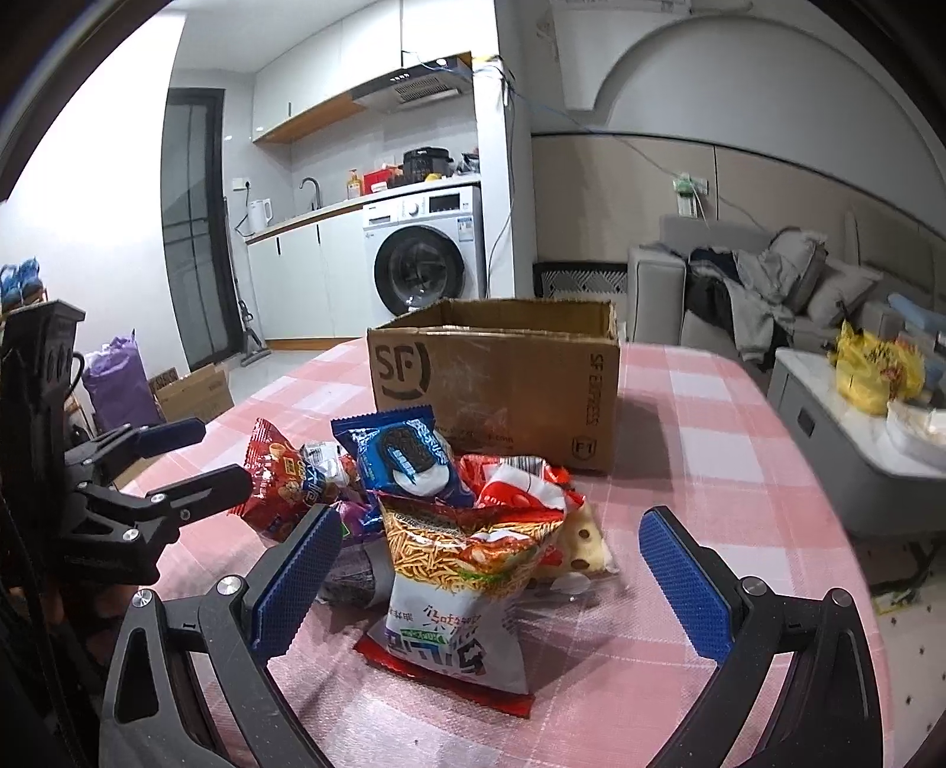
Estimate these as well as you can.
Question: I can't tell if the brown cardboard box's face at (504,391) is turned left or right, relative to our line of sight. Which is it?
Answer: Left.

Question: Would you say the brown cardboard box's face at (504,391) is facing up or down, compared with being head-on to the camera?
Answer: Down.

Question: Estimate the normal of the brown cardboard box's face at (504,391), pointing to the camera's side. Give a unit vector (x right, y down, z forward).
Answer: [-0.37, 0.43, -0.82]

